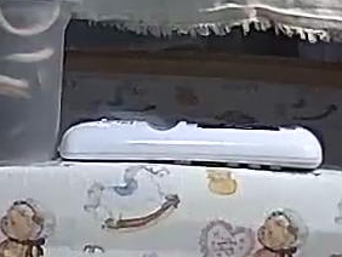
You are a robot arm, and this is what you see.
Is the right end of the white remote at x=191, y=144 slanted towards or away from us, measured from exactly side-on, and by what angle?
towards us by 1°
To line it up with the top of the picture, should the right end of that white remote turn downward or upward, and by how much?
turn it upward by 3°
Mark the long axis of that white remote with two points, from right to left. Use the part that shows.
x=322, y=152 and x=60, y=139
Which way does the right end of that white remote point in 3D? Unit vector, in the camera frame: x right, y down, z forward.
[1.00, 0.04, -0.04]
